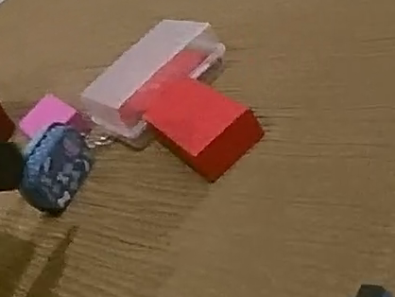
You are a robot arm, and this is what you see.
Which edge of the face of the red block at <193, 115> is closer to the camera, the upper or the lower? Lower.
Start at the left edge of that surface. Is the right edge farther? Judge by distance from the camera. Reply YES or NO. NO
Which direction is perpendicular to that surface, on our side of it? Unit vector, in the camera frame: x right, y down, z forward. x=-0.51, y=-0.64, z=-0.57
